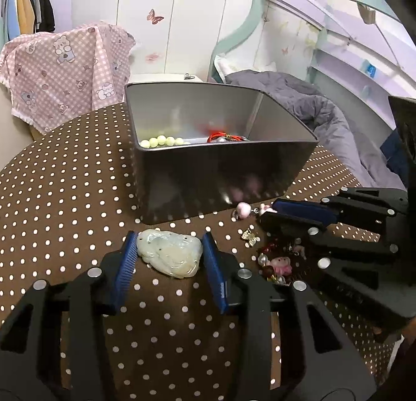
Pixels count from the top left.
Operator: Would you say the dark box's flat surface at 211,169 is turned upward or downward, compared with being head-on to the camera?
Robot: Down.
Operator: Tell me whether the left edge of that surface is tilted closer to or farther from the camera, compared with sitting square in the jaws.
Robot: Closer.
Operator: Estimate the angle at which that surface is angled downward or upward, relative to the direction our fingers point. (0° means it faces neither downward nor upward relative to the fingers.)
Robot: Down by 36 degrees.
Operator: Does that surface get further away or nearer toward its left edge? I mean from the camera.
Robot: Nearer.
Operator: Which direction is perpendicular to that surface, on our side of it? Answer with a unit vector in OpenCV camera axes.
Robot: [0.36, 0.79, -0.50]
